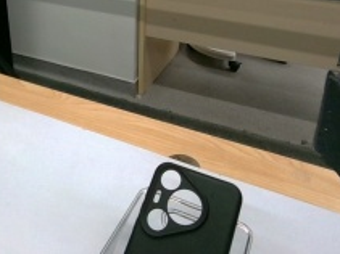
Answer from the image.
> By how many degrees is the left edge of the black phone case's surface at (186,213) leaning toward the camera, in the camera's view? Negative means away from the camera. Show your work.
Normal (right, down, forward): (-0.12, -0.43, -0.89)
Result: -5
